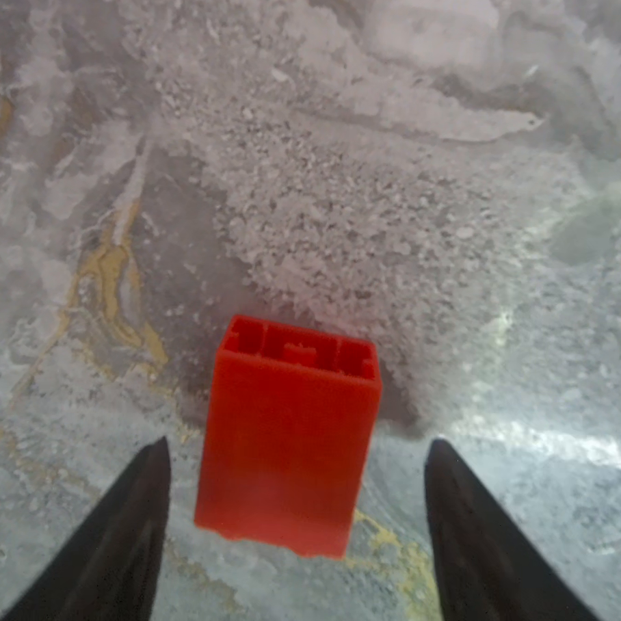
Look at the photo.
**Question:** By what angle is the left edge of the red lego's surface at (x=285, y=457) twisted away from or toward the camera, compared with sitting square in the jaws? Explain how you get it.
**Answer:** Normal (right, down, forward): [-0.04, 0.43, -0.90]
Line between the fingertips: [1.00, -0.01, 0.04]
Result: 4° away from the camera.

